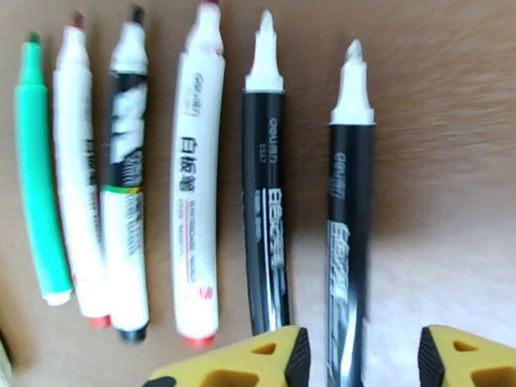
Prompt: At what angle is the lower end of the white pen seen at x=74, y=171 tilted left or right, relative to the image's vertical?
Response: right by 5°

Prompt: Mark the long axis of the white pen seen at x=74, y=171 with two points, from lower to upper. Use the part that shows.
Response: x=103, y=327 and x=77, y=13

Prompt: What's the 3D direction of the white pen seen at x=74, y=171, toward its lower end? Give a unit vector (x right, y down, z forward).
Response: (0.09, 0.99, 0.10)

